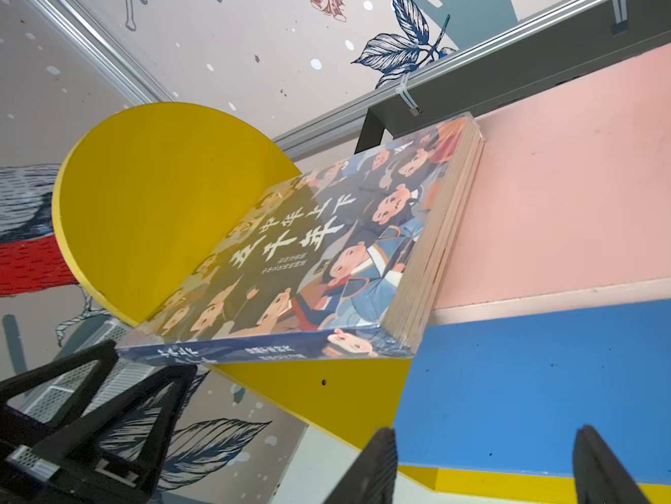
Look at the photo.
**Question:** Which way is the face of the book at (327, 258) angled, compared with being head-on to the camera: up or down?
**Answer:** Up.

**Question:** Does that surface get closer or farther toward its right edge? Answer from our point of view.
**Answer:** Closer.

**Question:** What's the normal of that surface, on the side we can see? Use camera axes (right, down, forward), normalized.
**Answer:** x=-0.64, y=-0.65, z=-0.41

